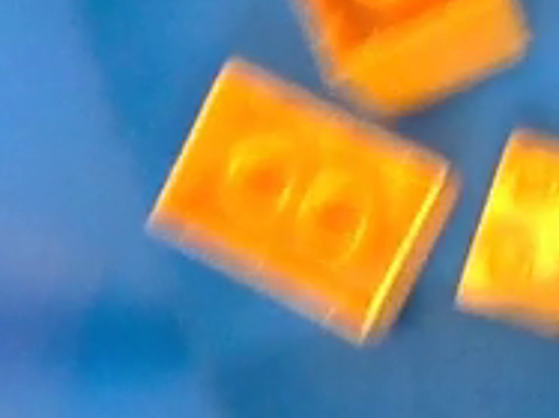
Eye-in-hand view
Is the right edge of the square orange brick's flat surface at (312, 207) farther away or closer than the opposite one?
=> Closer
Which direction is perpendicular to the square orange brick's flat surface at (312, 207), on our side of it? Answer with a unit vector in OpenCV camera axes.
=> (-0.25, -0.07, -0.97)
